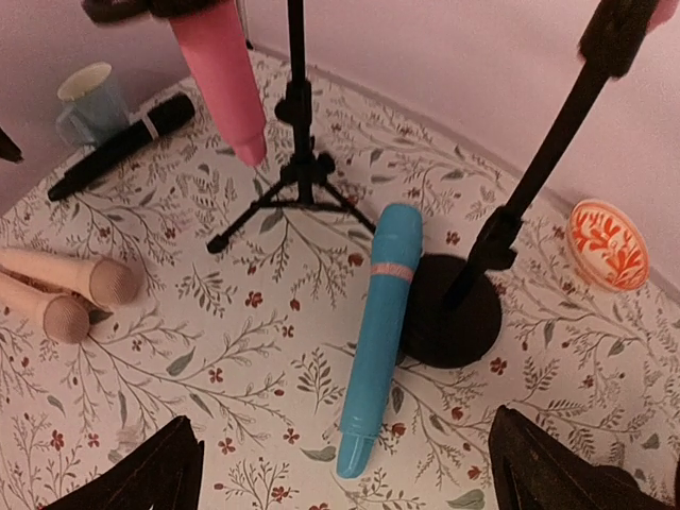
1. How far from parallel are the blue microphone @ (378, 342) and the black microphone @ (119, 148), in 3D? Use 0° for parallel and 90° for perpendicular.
38°
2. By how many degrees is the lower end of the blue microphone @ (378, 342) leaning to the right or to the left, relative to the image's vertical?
Left by 11°
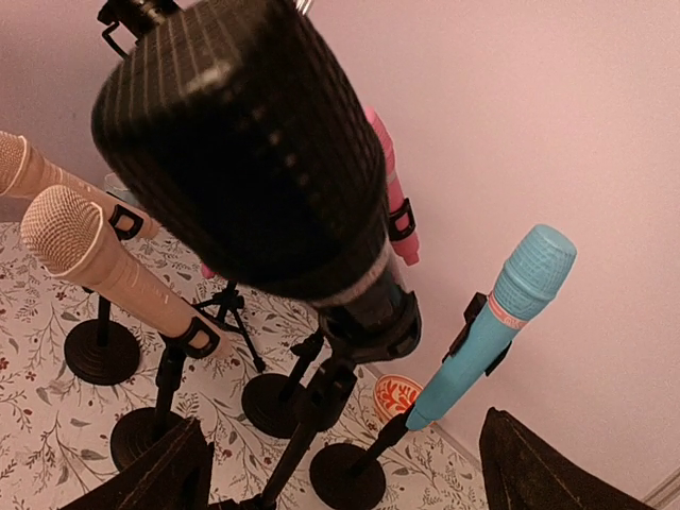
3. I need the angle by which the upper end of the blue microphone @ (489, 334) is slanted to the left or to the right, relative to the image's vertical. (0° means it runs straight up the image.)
Right by 38°
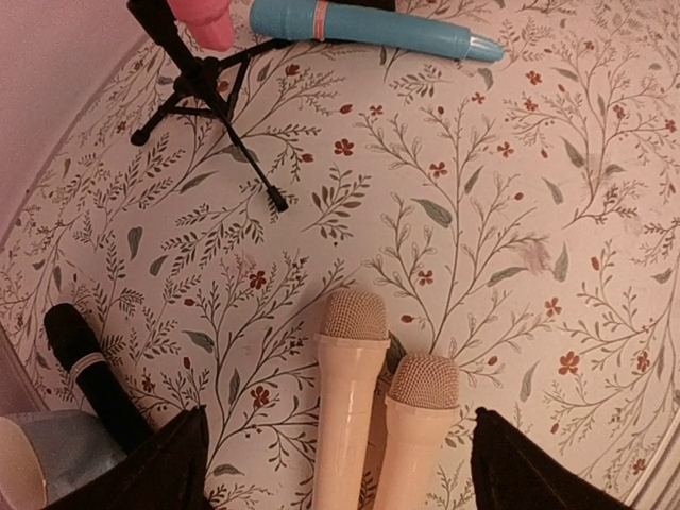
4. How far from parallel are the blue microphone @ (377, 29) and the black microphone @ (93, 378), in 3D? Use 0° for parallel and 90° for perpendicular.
42°
